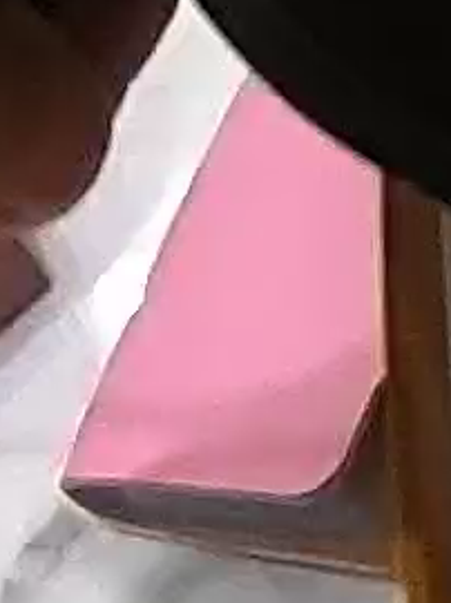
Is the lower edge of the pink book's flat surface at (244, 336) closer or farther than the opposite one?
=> closer
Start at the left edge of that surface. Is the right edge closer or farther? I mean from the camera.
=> closer
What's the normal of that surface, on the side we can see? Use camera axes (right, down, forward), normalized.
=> (-0.52, -0.60, -0.60)
